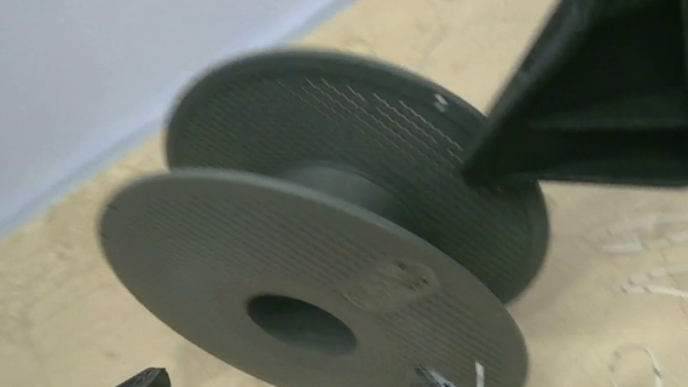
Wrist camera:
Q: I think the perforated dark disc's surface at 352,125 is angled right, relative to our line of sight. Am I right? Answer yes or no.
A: no
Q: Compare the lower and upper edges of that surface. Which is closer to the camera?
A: upper
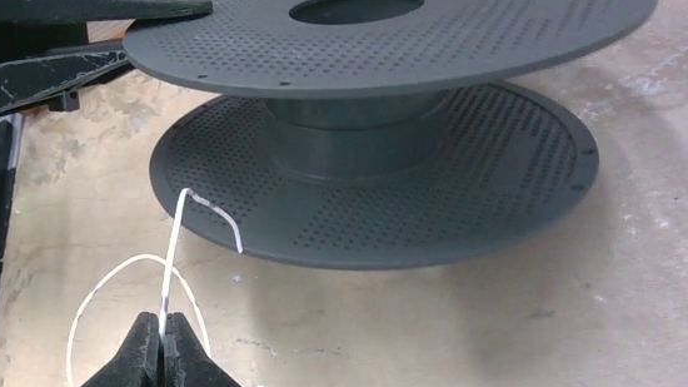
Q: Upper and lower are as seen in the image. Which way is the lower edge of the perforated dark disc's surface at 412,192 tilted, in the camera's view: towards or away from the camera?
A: towards
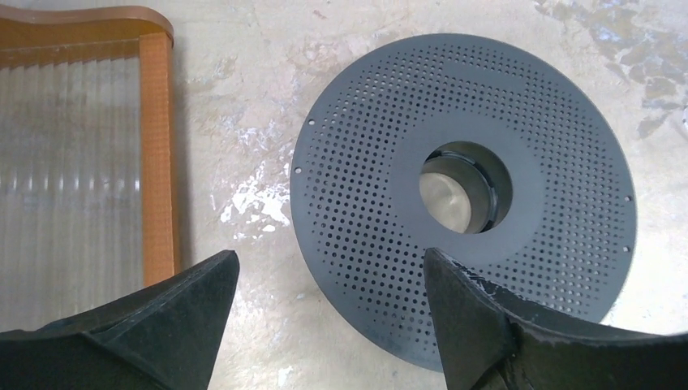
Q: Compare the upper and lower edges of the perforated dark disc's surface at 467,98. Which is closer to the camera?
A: lower
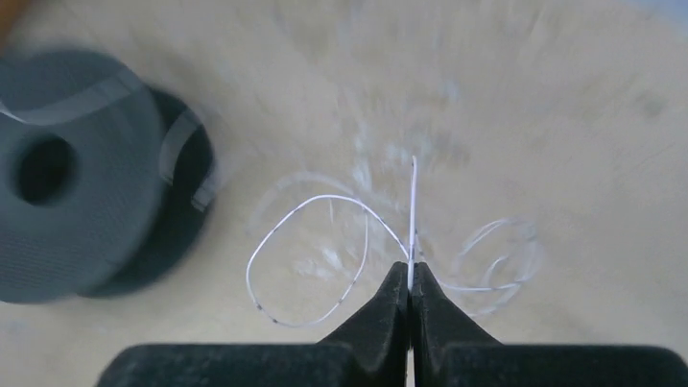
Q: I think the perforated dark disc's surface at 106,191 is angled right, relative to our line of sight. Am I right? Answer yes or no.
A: no
